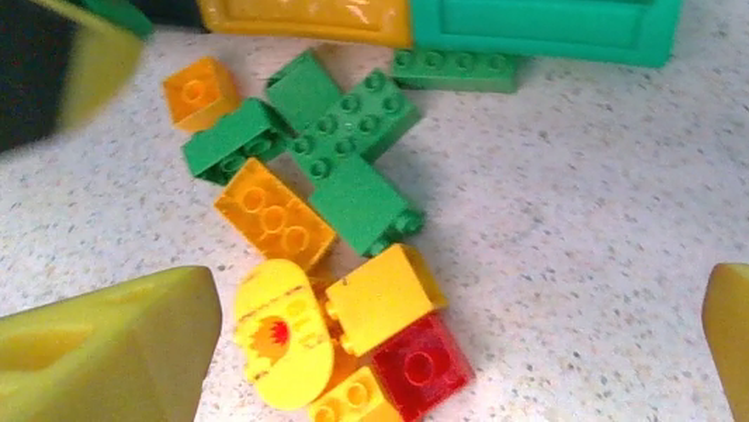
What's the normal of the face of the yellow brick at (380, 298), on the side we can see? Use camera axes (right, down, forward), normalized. x=-0.34, y=-0.15, z=-0.93
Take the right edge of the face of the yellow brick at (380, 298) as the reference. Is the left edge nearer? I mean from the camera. No.
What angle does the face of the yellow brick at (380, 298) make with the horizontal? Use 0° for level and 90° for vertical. 1 degree.
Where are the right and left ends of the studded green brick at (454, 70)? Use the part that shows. (517, 74) and (391, 67)
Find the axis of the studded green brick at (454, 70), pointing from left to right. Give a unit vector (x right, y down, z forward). x=0.93, y=0.13, z=-0.34
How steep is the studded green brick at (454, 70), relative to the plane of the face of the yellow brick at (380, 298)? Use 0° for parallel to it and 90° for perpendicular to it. 1 degree.
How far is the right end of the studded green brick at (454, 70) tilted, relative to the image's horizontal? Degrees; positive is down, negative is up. 3
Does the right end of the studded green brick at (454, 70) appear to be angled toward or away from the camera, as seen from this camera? Toward.
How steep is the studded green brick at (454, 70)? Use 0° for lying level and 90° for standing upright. 1 degree.
